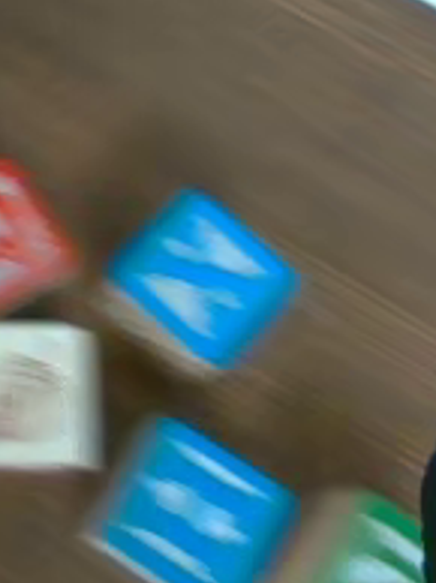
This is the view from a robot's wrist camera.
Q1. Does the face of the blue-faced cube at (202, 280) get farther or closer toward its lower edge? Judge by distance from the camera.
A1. closer

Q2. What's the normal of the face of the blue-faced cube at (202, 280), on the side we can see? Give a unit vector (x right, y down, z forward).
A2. x=0.27, y=-0.21, z=-0.94

